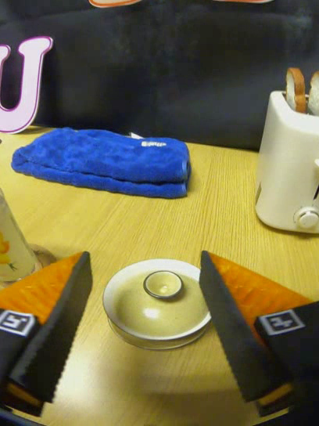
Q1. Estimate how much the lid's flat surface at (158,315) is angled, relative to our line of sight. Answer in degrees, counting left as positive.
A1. 2

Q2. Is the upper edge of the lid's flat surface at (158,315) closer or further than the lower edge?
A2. further

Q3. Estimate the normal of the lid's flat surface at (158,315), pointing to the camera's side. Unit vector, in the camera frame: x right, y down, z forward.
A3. [-0.03, -0.64, -0.77]

